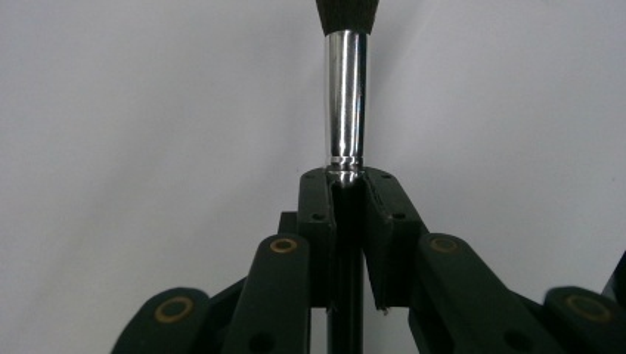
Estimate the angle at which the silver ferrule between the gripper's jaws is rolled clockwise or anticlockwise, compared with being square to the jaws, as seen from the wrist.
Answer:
1° clockwise
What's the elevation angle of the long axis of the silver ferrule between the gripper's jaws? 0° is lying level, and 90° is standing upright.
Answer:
14°
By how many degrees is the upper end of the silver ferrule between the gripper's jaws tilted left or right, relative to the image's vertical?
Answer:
1° right
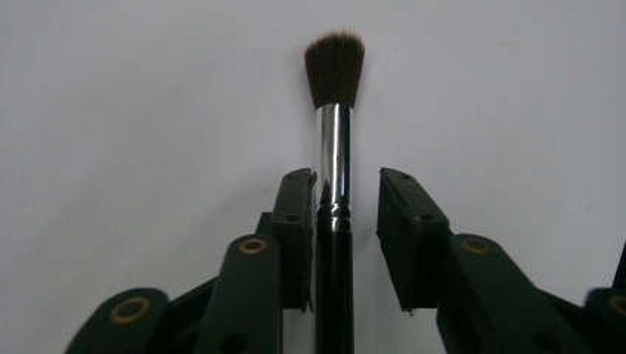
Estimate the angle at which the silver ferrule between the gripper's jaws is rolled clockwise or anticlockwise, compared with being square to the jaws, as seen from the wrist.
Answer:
1° clockwise
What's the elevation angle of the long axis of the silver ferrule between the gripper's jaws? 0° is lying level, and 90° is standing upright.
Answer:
1°
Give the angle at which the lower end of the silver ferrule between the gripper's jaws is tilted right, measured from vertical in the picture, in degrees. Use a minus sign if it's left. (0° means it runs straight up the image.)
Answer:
0
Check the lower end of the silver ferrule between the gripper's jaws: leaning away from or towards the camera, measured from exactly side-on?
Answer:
towards
